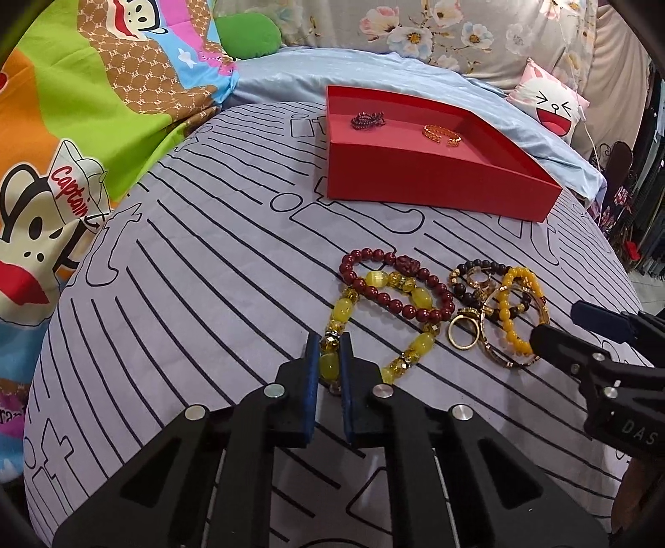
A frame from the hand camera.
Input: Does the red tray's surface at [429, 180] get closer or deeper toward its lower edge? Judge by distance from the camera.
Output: Deeper.
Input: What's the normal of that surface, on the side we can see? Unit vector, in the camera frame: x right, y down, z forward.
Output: (0.03, 0.81, -0.59)
